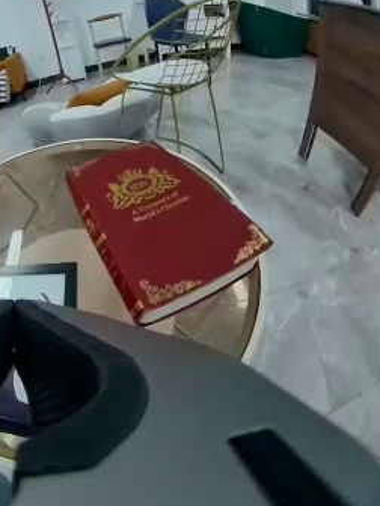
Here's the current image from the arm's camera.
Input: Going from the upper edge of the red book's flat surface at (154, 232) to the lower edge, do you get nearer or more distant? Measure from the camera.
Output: Nearer.
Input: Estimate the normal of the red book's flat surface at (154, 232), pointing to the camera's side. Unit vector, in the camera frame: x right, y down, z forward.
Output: [0.17, -0.57, -0.80]
